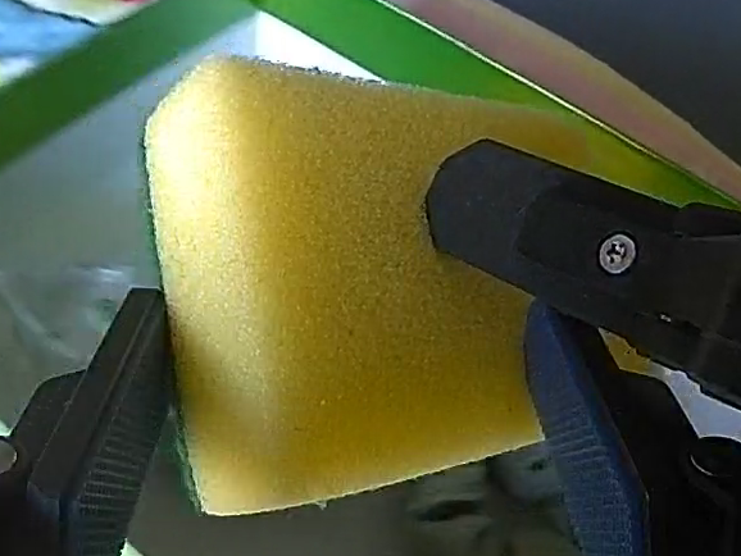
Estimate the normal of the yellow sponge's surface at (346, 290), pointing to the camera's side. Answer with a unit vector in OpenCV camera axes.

[0.54, -0.03, -0.84]

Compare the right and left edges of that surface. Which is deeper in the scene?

Right

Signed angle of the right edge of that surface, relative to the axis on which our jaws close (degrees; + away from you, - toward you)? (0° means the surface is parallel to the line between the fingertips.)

31

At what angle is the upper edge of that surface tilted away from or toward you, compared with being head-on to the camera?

1 degree away

